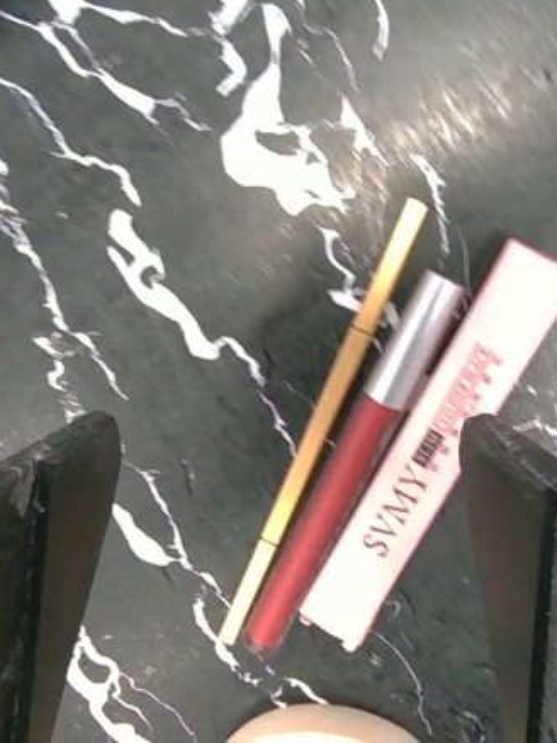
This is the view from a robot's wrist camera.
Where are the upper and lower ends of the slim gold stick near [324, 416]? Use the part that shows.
[418, 200] and [224, 643]

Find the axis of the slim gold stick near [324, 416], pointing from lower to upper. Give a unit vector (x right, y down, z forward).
[0.37, -0.88, -0.29]

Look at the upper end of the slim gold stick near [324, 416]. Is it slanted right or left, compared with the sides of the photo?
Right

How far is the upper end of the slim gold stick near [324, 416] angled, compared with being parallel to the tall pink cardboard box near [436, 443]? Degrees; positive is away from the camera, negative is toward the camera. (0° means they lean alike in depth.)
0

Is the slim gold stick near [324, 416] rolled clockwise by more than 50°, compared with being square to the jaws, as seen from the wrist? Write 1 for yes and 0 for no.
0

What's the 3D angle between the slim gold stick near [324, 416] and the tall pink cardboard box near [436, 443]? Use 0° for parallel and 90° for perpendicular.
5°

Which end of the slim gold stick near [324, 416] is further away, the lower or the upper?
Lower

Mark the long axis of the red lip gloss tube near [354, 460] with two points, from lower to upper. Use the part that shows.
[251, 649] and [449, 281]

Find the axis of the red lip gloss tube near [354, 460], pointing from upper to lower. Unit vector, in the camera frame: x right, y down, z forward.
[-0.42, 0.86, 0.28]

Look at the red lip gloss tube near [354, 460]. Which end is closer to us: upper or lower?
Upper

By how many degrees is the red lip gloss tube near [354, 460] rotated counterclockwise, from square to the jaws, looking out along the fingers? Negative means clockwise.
-31

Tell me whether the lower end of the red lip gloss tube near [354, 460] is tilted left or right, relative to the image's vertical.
Left

